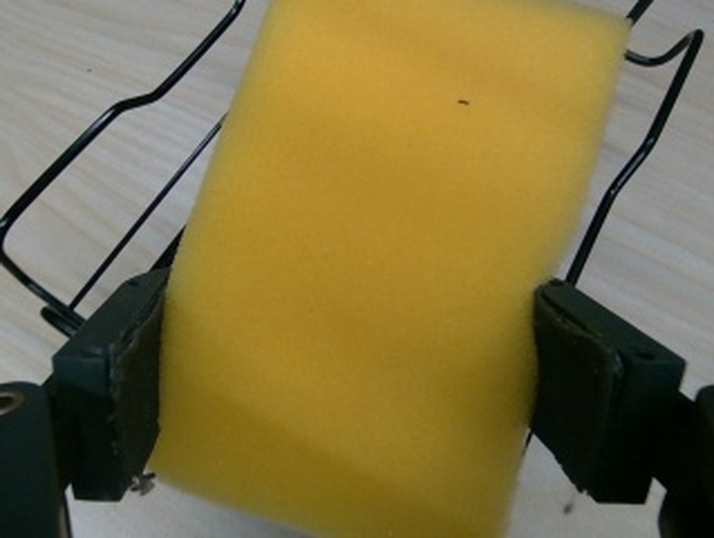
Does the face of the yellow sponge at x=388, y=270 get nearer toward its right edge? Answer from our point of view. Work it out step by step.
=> Normal (right, down, forward): (0.12, -0.06, -0.99)
Result: no
